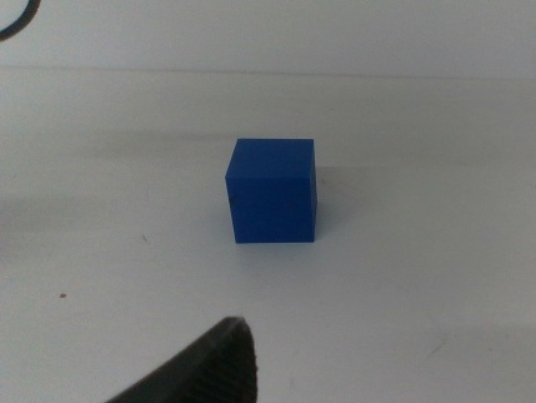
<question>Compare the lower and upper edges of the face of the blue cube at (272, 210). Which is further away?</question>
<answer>The lower edge.</answer>
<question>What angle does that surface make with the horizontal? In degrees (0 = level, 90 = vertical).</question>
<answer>86°.</answer>
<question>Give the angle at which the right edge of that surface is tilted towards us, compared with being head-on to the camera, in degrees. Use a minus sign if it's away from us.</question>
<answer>6</answer>
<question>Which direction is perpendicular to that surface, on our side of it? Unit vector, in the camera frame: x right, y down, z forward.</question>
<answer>x=-0.09, y=0.61, z=-0.79</answer>
